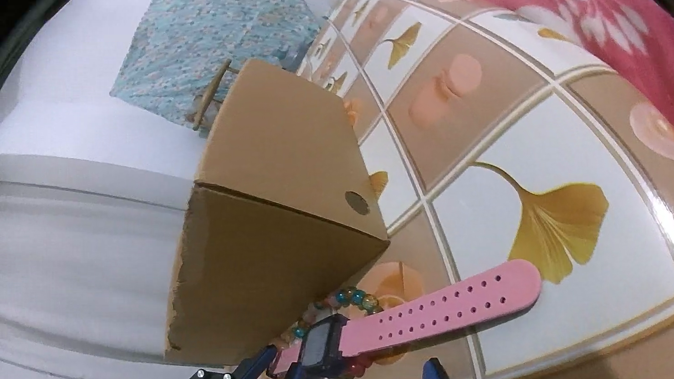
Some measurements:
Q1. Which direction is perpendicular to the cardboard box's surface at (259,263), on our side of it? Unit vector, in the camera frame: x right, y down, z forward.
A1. [0.11, 0.66, -0.74]

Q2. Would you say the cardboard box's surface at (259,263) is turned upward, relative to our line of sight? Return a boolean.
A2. false

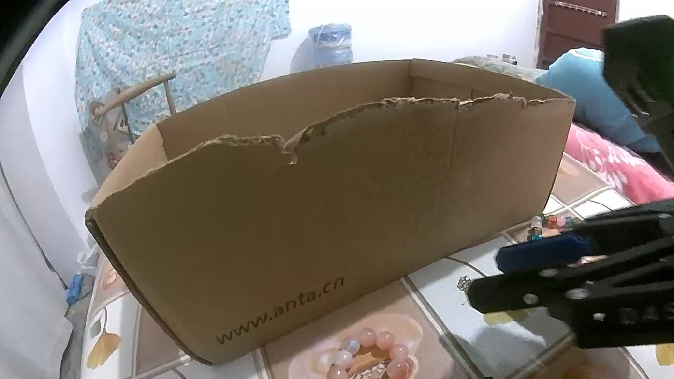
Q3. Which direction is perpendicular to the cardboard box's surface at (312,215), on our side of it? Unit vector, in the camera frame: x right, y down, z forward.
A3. [0.42, 0.42, -0.80]

